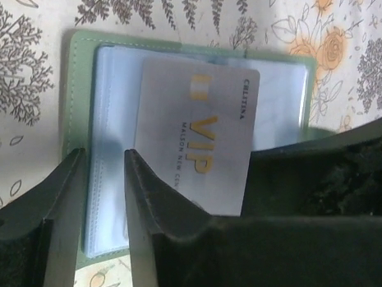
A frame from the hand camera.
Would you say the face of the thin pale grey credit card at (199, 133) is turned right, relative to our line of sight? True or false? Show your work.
Normal (right, down, forward): x=0.36, y=0.16, z=-0.92
Result: true
